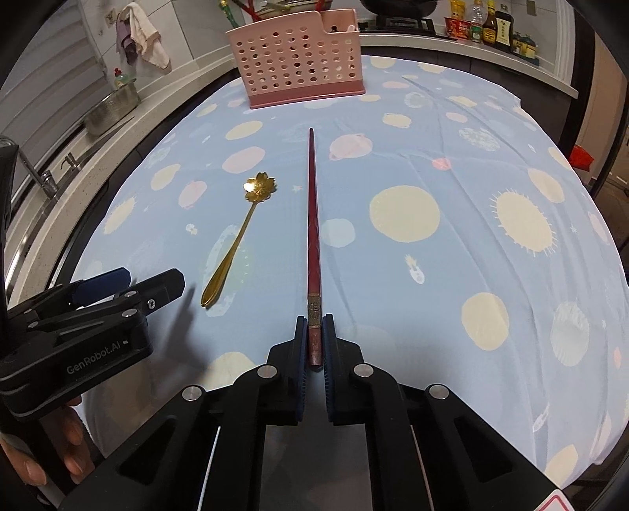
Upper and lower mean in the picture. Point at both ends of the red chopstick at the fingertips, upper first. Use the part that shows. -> (311, 128) and (315, 369)
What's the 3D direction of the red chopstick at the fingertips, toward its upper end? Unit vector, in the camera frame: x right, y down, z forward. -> (-0.02, -0.82, 0.57)
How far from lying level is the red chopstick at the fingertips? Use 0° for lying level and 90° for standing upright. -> 1°
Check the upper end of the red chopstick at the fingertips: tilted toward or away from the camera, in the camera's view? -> away from the camera
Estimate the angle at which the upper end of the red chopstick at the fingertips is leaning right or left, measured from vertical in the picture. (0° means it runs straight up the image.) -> 1° left
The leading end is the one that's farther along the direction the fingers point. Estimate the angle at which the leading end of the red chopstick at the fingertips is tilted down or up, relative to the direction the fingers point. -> 42° up
